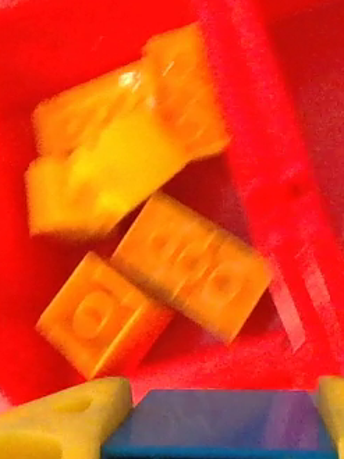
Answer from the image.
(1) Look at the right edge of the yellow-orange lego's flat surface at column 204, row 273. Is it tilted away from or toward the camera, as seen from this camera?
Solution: Toward the camera.
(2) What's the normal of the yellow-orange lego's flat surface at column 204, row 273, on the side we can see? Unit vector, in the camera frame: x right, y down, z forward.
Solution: (-0.40, -0.21, -0.89)
